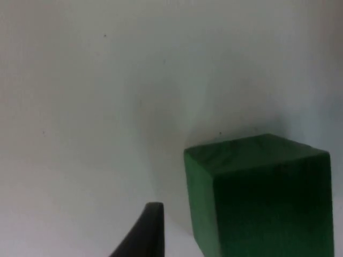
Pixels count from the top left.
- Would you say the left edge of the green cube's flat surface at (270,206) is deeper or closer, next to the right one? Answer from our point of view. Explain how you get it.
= Normal (right, down, forward): x=0.16, y=0.13, z=-0.98
Result: closer
